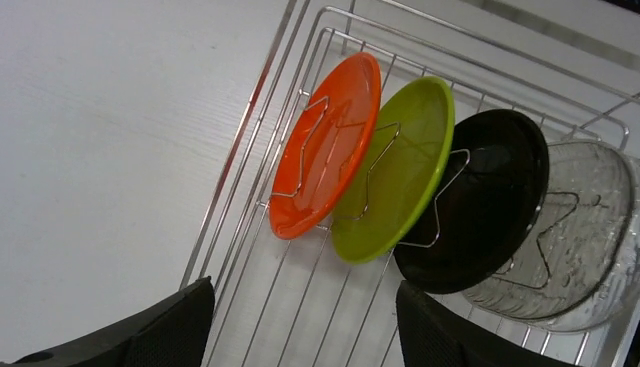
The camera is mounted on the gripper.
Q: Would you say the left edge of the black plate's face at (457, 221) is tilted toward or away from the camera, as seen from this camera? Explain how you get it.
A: Normal (right, down, forward): x=-0.80, y=-0.36, z=-0.47
Result: Away
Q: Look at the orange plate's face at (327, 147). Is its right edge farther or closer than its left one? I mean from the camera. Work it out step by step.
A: Normal (right, down, forward): x=-0.82, y=-0.38, z=-0.42
Result: Closer
